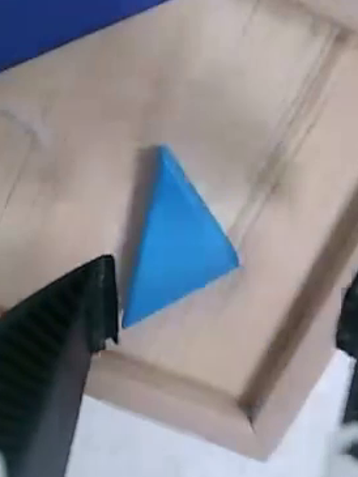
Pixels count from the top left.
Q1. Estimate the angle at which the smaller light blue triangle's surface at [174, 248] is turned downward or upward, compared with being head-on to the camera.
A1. 26 deg downward

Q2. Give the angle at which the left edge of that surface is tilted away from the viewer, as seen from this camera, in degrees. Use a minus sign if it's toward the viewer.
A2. 2

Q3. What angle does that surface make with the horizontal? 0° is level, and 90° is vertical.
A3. 1 deg

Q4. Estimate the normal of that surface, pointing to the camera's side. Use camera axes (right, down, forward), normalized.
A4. (-0.02, 0.43, -0.90)

